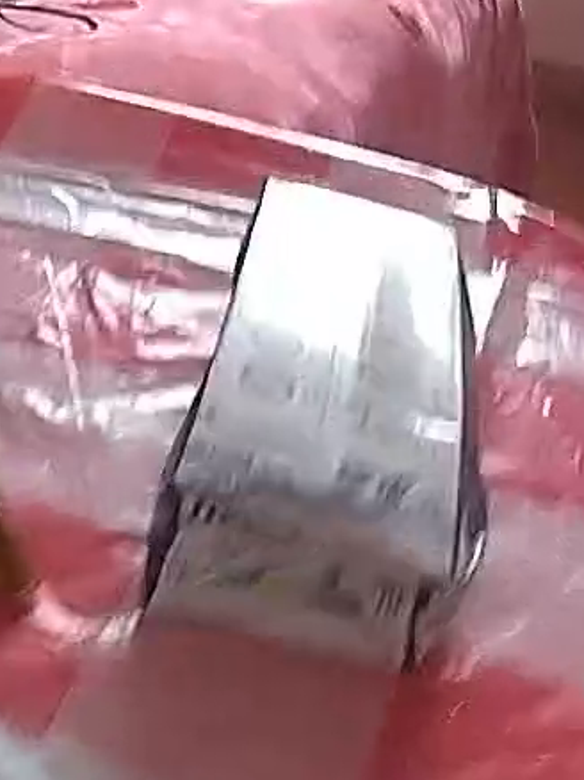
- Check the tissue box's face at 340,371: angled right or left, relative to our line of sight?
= right
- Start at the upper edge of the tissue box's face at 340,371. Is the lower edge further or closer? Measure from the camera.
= closer
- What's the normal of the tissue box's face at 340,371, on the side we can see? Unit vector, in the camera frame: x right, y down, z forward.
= [0.25, -0.78, -0.58]
